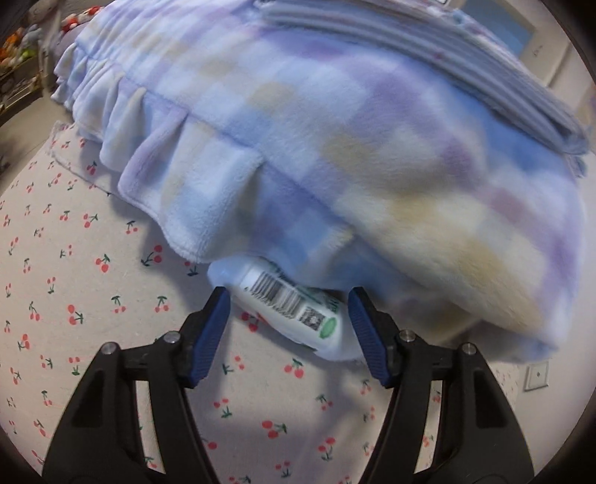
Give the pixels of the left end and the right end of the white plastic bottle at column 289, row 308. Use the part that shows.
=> column 215, row 257 and column 367, row 353
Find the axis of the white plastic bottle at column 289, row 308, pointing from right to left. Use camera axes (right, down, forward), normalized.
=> [-0.83, -0.56, -0.04]
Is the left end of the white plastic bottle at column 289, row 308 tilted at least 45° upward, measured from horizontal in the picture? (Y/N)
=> N
